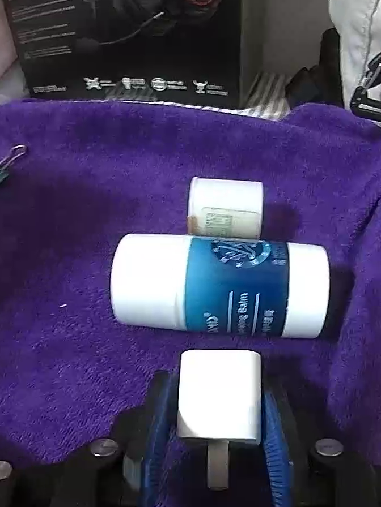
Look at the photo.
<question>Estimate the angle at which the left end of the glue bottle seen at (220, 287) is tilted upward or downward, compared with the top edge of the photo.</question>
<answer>Up by 6 degrees</answer>
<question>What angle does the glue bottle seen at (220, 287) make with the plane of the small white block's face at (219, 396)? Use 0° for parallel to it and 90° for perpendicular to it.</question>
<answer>4 degrees</answer>
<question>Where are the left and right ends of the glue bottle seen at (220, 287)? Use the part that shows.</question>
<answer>(111, 275) and (328, 298)</answer>
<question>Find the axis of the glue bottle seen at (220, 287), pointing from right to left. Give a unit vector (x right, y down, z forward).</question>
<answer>[-0.98, -0.09, 0.16]</answer>
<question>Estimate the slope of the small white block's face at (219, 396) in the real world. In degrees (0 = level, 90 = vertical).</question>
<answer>4 degrees</answer>
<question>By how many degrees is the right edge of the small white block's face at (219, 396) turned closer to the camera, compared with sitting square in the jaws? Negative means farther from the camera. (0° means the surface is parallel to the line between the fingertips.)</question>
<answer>5</answer>
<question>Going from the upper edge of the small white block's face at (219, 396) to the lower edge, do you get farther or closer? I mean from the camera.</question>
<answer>Closer</answer>
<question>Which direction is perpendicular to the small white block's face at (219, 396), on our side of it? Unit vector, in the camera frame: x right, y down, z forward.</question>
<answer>[-0.14, -0.60, -0.79]</answer>
